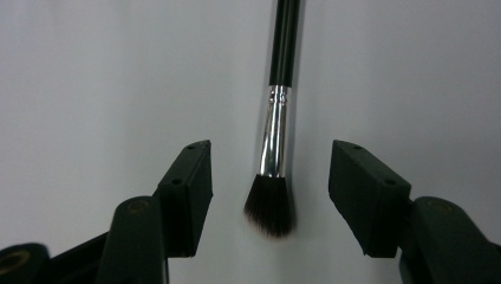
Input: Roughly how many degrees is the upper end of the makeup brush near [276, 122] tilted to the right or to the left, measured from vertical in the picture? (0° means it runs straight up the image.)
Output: 6° right
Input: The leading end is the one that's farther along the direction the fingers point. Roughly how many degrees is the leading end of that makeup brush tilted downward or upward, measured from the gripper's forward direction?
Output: 74° up
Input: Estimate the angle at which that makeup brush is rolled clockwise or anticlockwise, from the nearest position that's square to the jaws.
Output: 6° clockwise
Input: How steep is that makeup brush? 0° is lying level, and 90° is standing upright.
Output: 1°
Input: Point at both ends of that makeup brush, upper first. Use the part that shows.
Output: [288, 0] and [264, 236]
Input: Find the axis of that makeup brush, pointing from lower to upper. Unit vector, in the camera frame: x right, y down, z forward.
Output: [0.10, -0.99, -0.03]
